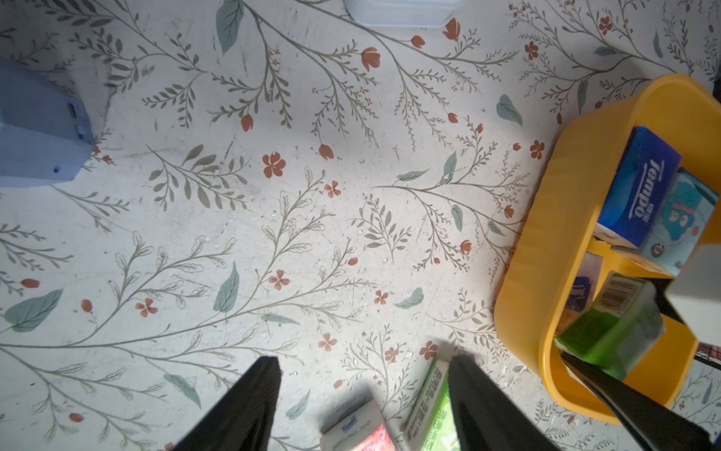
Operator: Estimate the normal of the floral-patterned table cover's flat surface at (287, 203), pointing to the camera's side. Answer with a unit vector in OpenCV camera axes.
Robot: x=0.24, y=0.10, z=-0.97
